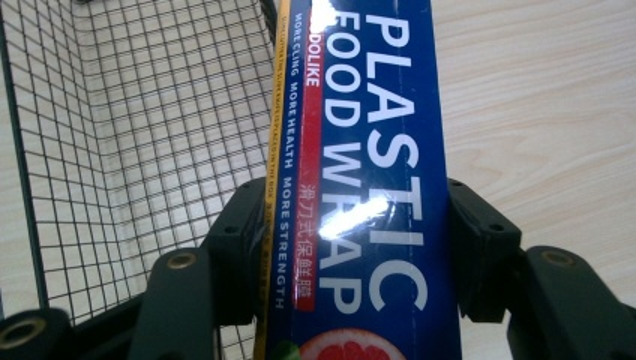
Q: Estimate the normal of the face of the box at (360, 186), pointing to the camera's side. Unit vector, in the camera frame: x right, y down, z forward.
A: x=0.11, y=-0.30, z=-0.95
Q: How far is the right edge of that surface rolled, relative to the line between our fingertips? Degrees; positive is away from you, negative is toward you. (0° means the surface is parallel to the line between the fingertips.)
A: 6
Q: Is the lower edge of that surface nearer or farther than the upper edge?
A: Nearer.
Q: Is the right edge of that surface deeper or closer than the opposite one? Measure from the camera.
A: Deeper.
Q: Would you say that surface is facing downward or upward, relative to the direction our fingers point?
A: Up.
